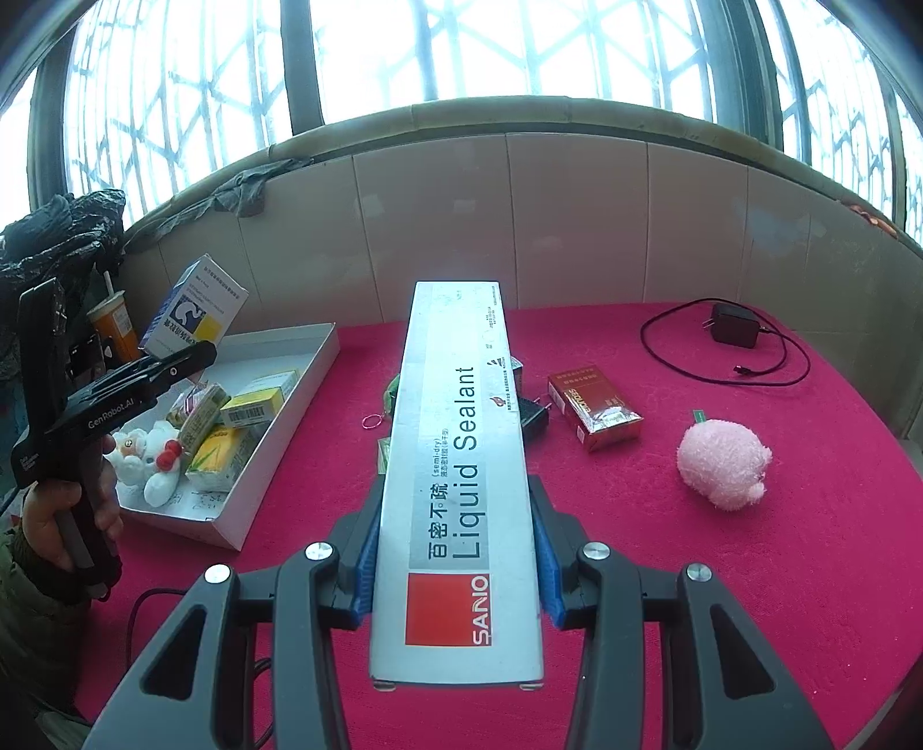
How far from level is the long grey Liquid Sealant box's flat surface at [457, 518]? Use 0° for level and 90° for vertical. 12°
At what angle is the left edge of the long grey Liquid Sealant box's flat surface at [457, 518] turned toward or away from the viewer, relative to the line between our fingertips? away by 1°
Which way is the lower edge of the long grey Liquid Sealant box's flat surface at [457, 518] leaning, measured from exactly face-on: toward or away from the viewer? toward
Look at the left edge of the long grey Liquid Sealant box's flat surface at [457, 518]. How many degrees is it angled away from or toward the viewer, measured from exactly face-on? away by 1°
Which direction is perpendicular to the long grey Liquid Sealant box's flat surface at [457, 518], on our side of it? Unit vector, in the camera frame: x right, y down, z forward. (0.00, -0.72, -0.69)
